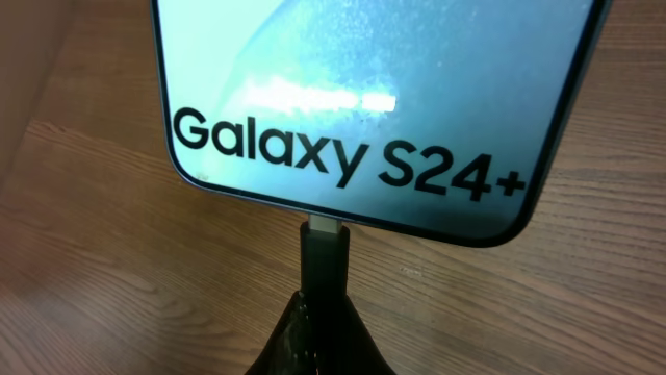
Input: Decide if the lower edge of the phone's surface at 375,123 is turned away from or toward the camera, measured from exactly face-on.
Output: Away.
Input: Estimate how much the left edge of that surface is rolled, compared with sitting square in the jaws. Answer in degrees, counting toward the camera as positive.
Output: -13
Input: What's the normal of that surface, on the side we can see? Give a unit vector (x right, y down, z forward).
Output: [-0.22, 0.37, -0.90]
